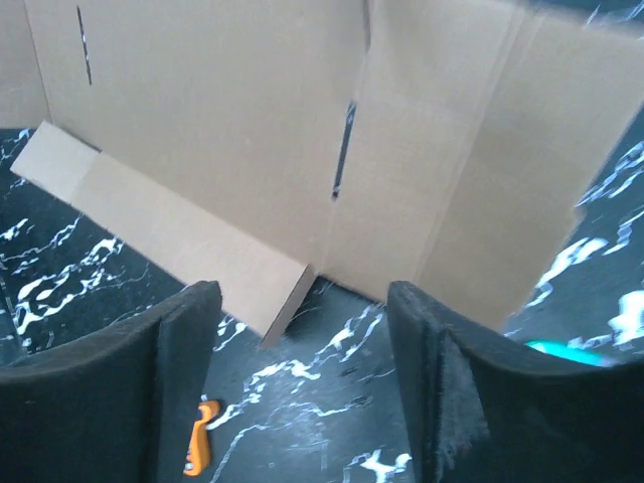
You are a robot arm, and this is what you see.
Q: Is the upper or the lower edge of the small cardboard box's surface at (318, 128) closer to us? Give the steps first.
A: Normal (right, down, forward): (-0.54, 0.42, -0.73)
Result: upper
